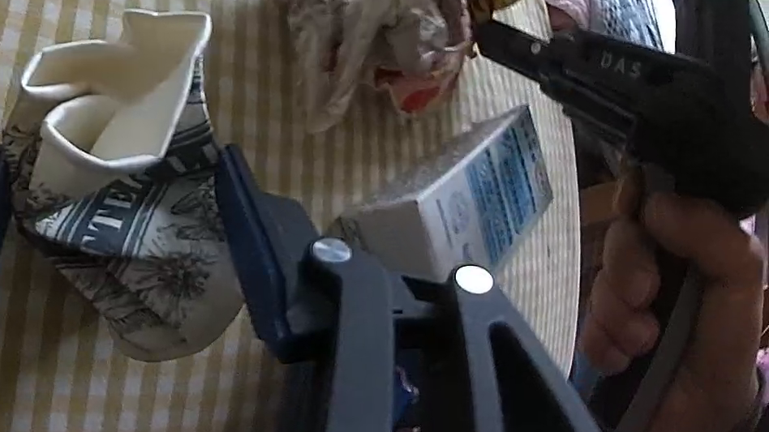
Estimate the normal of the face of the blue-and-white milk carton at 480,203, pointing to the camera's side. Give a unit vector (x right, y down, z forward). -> x=0.75, y=-0.10, z=-0.66
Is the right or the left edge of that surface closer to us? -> The left edge.
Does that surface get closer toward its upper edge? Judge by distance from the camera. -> No.
